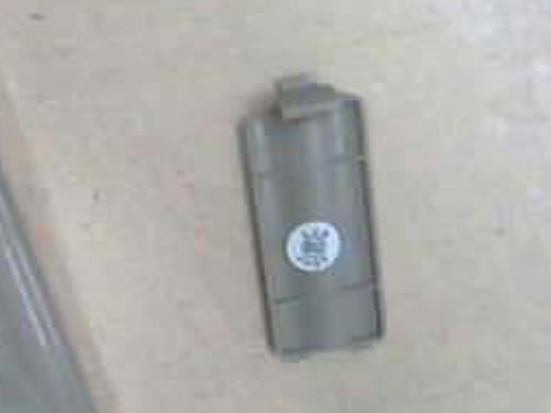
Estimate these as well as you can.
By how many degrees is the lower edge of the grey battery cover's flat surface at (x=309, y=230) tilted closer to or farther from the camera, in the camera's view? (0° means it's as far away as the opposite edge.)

farther by 17 degrees

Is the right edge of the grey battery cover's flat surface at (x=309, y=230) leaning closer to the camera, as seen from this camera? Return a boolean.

false

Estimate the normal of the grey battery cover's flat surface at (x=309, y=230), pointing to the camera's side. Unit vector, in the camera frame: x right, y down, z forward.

(0.23, 0.27, -0.94)

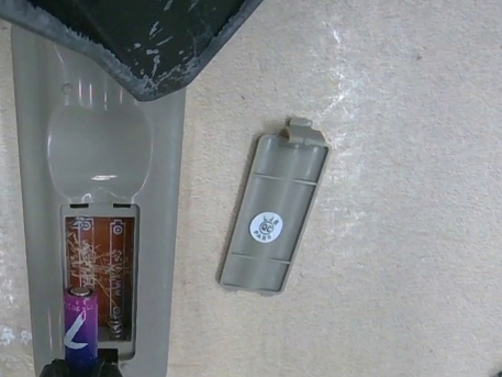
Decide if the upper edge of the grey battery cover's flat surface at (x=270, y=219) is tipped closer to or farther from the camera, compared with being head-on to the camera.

closer

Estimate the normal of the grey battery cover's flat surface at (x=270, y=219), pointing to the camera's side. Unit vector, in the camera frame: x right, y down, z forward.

(0.27, 0.29, -0.92)

